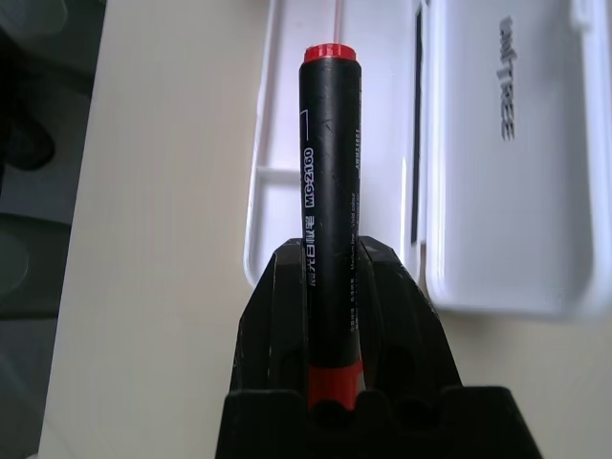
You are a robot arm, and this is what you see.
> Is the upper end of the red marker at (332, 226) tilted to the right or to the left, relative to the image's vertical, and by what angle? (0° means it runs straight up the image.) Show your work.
Ends: upper (331, 42); lower (333, 408)
Result: 0°
